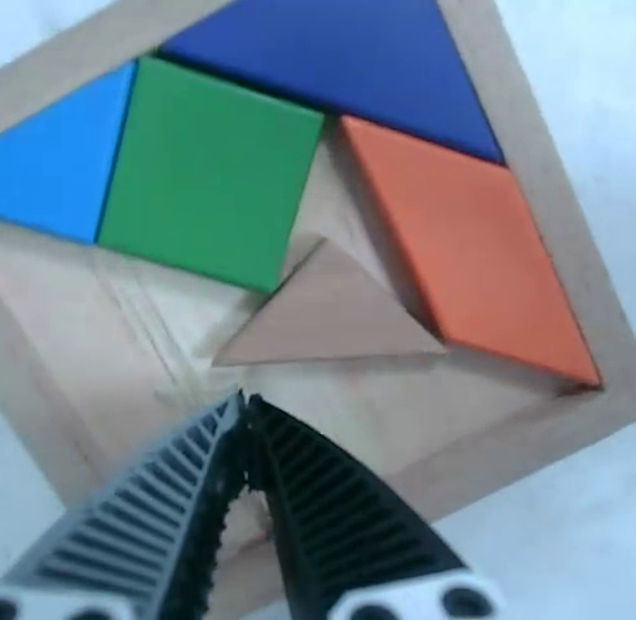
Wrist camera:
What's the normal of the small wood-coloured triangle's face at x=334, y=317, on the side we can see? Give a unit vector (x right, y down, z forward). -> [0.10, 0.06, -0.99]
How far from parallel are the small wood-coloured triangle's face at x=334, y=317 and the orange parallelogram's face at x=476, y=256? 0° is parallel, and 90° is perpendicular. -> 7 degrees
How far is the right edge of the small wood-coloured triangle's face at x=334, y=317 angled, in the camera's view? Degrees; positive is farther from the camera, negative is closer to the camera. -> 7
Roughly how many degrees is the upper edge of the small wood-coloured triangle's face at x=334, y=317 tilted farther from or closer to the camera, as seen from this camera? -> Closer to the camera by 4 degrees
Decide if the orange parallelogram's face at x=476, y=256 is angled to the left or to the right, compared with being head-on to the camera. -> To the right
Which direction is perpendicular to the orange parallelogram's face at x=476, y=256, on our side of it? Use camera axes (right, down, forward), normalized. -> [0.14, 0.18, -0.97]
